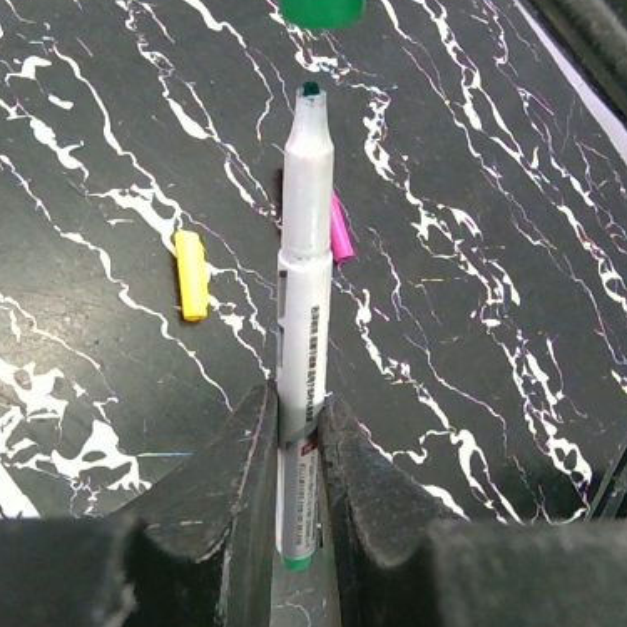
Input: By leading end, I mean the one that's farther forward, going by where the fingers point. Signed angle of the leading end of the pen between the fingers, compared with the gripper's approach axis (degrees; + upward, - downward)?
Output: 73
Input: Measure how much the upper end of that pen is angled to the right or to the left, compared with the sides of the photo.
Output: To the right by 2°
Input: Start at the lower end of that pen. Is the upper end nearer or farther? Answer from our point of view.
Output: Nearer
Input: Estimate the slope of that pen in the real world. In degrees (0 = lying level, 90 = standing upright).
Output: 43°
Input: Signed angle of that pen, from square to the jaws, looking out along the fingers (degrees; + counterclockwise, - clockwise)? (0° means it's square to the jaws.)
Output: -2
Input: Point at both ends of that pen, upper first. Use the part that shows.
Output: (312, 82) and (297, 569)
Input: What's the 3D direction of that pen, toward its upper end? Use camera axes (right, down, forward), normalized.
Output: (0.03, -0.85, -0.53)
